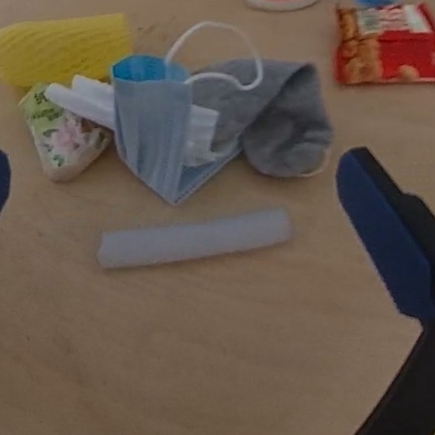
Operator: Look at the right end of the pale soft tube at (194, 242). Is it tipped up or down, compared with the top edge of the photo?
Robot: Up.
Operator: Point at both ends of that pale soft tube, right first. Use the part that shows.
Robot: (291, 222) and (97, 253)
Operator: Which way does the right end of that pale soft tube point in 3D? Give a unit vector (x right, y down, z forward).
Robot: [0.98, -0.18, 0.05]
